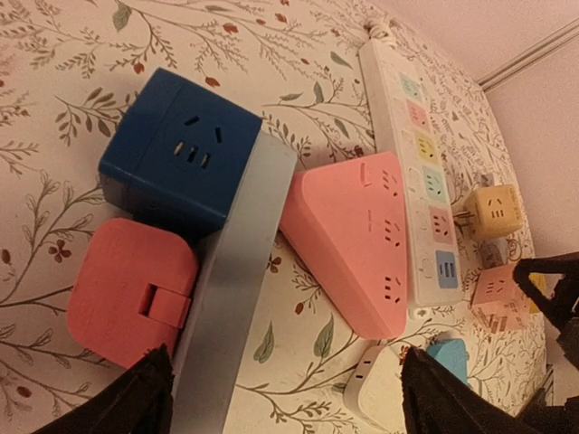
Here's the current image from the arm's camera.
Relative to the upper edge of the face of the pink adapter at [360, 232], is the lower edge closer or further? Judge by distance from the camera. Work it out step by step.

Normal (right, down, forward): (0.65, -0.22, -0.73)
Result: closer

